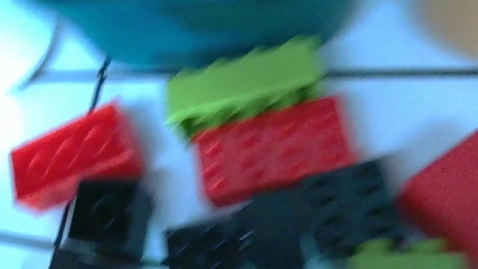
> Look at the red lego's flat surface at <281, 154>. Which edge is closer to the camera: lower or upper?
Lower
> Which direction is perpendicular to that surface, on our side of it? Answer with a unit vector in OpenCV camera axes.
x=-0.15, y=-0.41, z=-0.90
